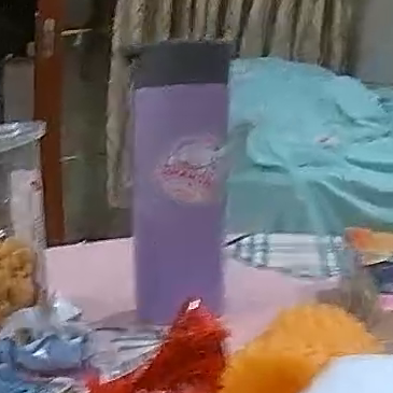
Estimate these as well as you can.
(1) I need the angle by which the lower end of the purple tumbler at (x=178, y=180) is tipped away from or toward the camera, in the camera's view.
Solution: 5 degrees away
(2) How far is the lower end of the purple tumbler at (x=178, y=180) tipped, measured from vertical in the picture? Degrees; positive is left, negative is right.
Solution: 0
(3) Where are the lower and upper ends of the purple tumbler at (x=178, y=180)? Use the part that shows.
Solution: (x=181, y=323) and (x=180, y=40)
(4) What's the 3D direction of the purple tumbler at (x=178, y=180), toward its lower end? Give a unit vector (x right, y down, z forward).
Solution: (0.03, 0.99, 0.11)
